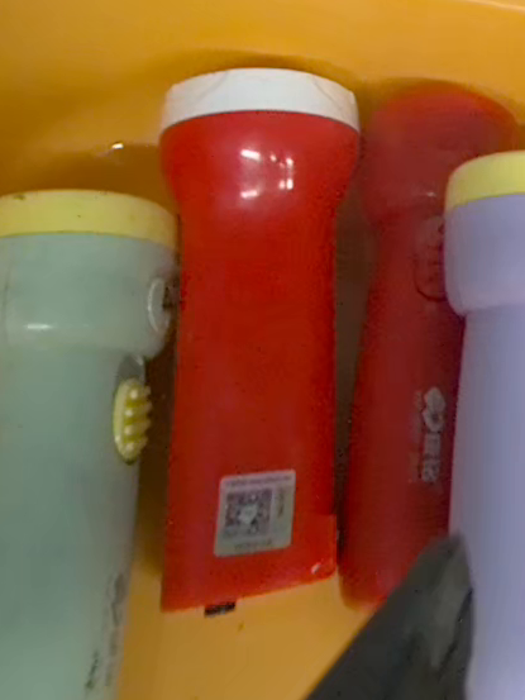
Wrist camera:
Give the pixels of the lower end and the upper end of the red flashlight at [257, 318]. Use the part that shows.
[246, 600] and [268, 68]
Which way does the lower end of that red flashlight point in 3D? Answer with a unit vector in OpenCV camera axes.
x=0.03, y=1.00, z=-0.08
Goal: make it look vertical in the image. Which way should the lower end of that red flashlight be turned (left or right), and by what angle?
turn it right by 2 degrees
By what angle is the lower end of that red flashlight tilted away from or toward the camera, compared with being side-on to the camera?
toward by 6 degrees
